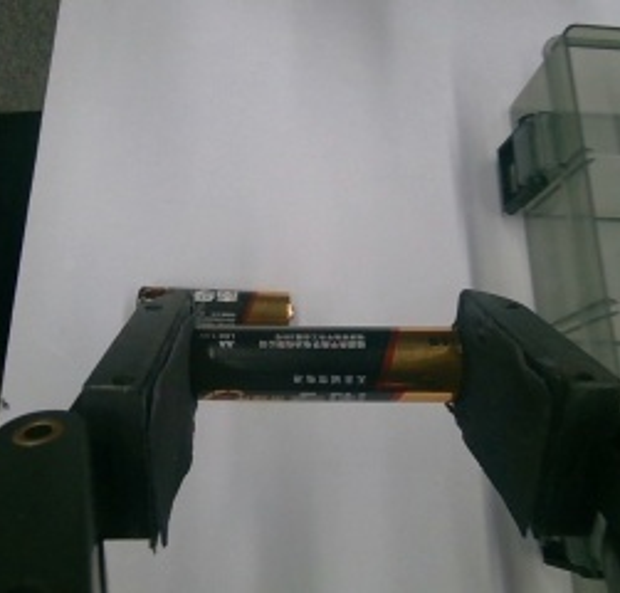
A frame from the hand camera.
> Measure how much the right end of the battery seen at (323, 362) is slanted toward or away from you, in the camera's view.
Away by 5°
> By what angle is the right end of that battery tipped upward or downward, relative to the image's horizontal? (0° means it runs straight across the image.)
Down by 1°
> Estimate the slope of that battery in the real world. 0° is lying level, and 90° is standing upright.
3°
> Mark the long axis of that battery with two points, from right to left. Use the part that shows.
(460, 363) and (191, 361)
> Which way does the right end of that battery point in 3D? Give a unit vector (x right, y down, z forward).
x=1.00, y=0.01, z=0.06
